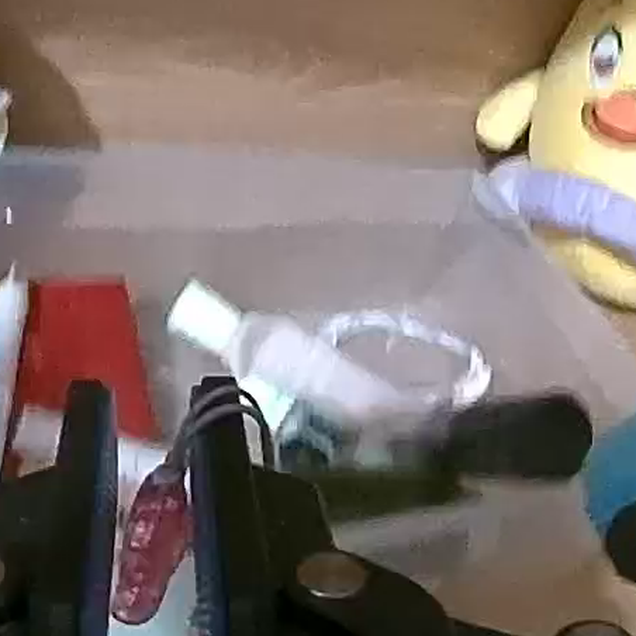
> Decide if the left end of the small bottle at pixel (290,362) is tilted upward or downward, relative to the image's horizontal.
upward
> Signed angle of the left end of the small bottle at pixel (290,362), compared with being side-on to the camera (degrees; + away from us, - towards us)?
-5
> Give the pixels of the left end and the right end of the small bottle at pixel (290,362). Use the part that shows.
(172,306) and (409,416)
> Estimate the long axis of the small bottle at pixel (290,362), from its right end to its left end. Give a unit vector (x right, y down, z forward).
[-0.90, -0.42, -0.09]
